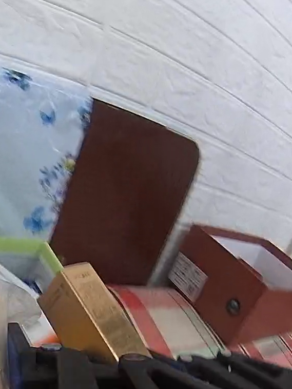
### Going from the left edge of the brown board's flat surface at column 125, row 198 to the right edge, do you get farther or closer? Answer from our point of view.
Farther

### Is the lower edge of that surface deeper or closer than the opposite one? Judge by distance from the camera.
Deeper

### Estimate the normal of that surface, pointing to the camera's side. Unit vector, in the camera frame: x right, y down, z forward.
[0.58, 0.39, -0.72]

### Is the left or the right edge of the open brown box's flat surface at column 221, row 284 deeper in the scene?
The left edge

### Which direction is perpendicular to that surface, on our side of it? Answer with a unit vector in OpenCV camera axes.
[-0.71, -0.15, -0.69]

